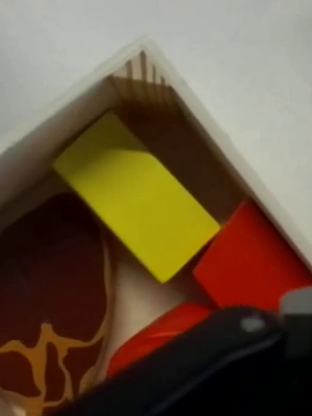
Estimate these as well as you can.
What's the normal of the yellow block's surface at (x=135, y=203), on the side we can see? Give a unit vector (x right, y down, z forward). (-0.12, -0.07, -0.99)
